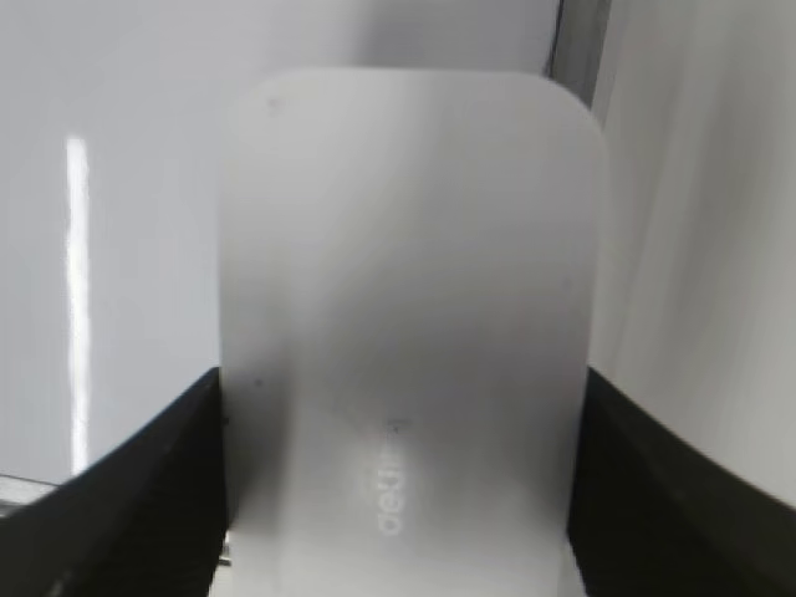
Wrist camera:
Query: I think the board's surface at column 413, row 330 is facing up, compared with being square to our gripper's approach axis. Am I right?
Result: yep
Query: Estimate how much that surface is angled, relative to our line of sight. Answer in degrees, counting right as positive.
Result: -1
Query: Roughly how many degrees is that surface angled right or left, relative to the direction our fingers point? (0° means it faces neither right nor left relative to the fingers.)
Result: 4 degrees left
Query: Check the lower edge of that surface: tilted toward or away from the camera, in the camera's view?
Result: away
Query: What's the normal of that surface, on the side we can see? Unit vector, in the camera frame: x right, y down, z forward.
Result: x=-0.05, y=0.25, z=-0.97
